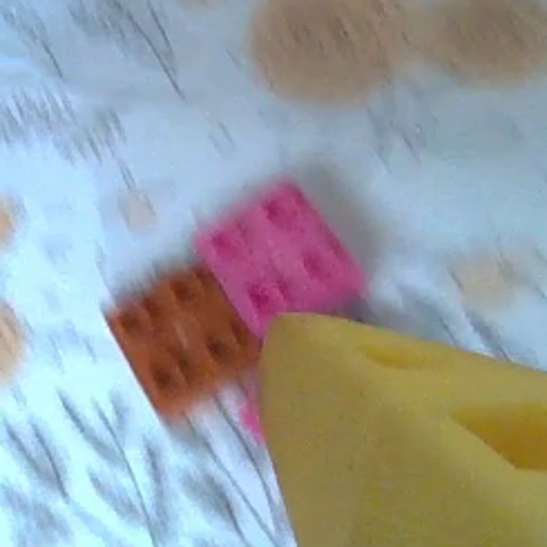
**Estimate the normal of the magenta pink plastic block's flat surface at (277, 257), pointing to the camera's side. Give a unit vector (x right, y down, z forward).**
(-0.11, -0.16, -0.98)

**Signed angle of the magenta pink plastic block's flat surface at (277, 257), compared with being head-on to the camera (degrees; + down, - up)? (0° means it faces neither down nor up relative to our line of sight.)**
-10

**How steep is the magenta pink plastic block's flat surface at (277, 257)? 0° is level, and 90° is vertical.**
1 degree.

